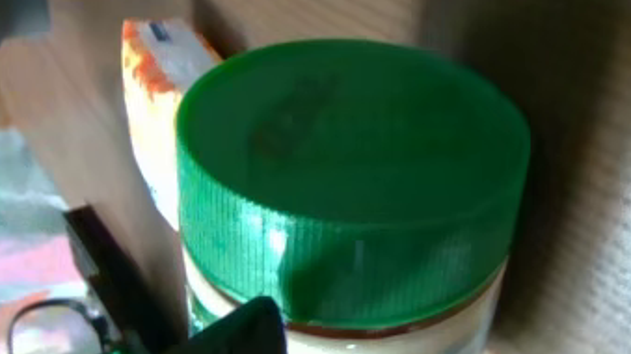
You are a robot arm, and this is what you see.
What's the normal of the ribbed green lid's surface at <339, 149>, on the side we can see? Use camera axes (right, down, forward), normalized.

x=-0.03, y=-0.71, z=-0.70

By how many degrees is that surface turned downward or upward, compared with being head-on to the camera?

48° upward

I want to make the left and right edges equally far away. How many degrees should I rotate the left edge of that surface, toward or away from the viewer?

0°

